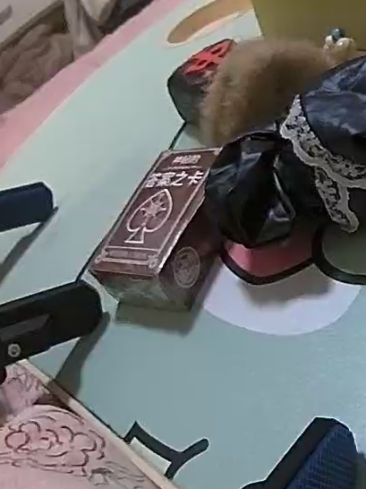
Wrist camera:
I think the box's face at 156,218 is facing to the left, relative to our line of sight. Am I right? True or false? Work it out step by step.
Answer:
Normal (right, down, forward): [-0.53, -0.62, -0.58]
Result: true
